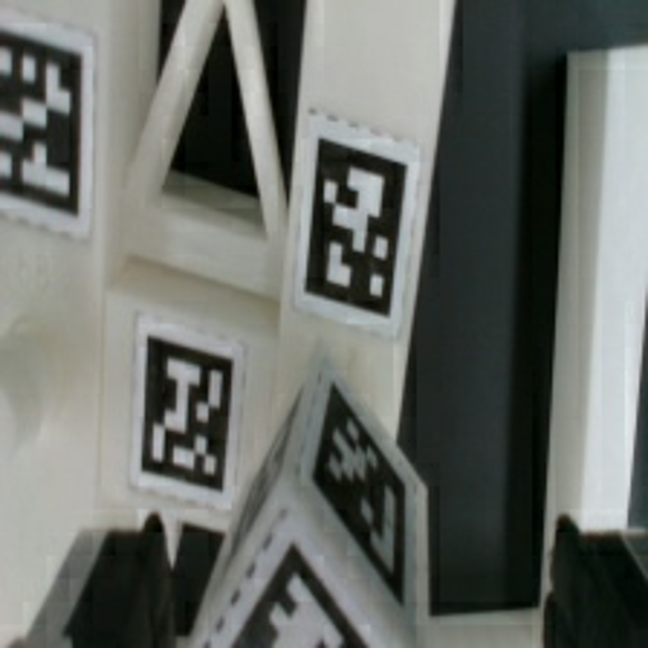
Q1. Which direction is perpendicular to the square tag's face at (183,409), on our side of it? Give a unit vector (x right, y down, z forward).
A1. x=0.02, y=0.27, z=-0.96

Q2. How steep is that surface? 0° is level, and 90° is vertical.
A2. 2°

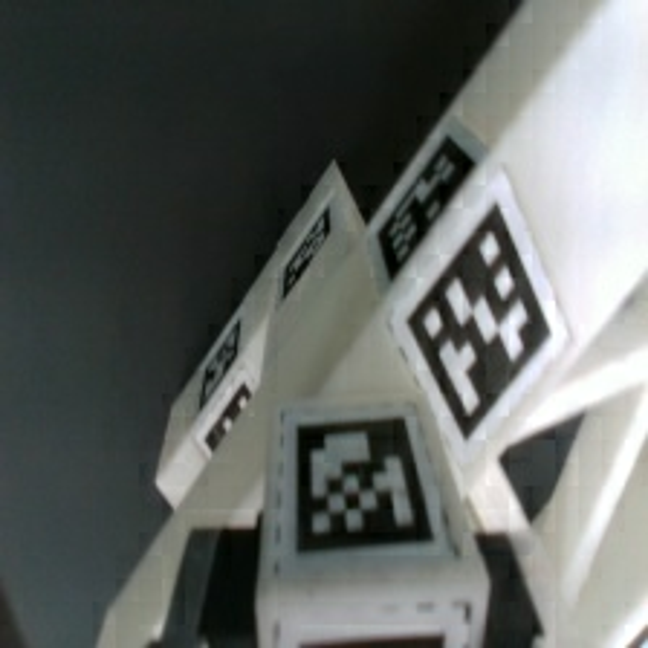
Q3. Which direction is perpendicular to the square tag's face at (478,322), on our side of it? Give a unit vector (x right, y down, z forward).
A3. x=0.01, y=0.38, z=-0.92

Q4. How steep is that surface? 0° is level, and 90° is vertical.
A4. 2°

